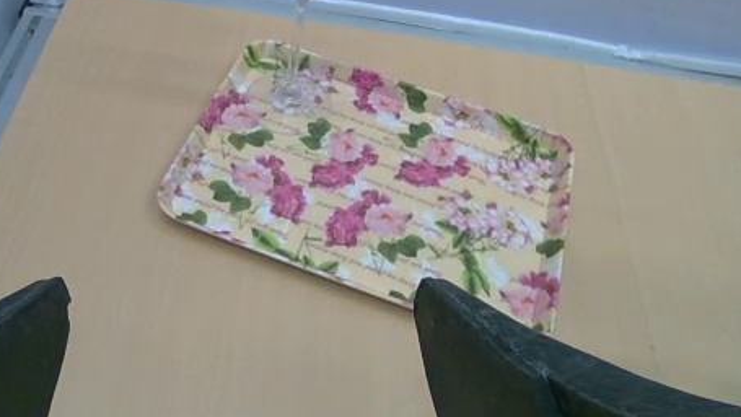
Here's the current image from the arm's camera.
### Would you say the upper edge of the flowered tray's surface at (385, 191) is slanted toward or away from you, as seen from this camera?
away from me

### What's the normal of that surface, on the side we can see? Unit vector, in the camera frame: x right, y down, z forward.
(0.22, -0.58, -0.79)

